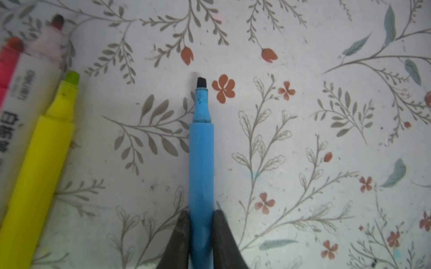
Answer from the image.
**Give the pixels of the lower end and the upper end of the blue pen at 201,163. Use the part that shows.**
201,268 and 202,77

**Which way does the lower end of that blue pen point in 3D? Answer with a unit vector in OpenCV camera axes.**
[0.00, 1.00, -0.03]

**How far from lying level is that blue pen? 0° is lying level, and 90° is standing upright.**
3 deg

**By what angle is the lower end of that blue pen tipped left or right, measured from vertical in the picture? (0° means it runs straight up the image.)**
0 deg

